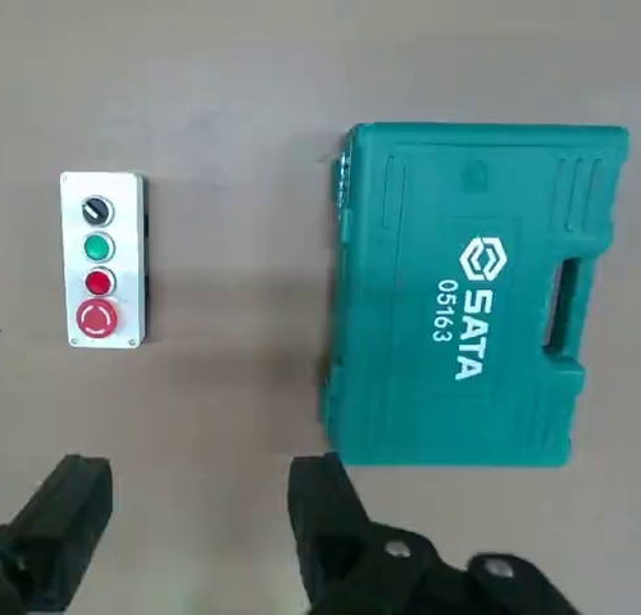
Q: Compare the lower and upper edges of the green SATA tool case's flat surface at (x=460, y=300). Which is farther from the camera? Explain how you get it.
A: Normal (right, down, forward): [0.16, 0.24, -0.96]
Result: Lower
